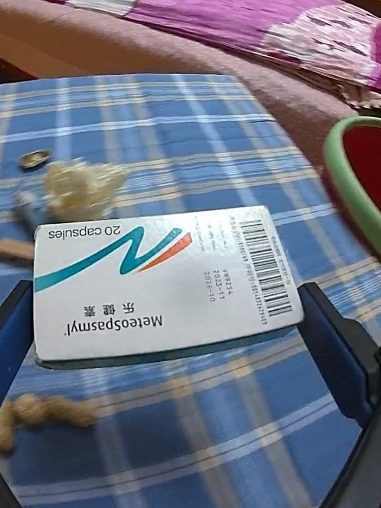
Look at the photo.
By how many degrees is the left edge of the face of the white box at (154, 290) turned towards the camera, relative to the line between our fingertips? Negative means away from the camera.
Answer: 4
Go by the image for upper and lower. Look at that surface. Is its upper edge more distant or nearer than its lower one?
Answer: More distant.
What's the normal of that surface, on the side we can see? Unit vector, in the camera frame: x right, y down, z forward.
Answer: (0.13, -0.47, -0.87)
